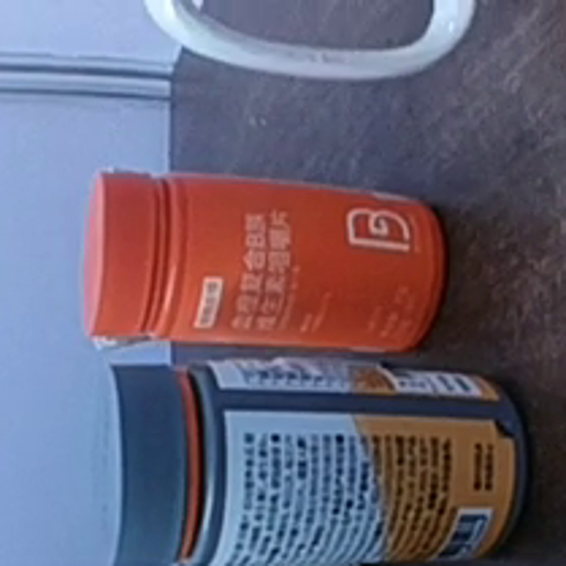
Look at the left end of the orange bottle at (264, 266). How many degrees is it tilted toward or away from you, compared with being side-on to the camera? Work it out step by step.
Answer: Ends: left (84, 257); right (443, 284)
Axis, right to left (right, down, forward): [-0.96, -0.08, -0.28]
Result: 16° toward
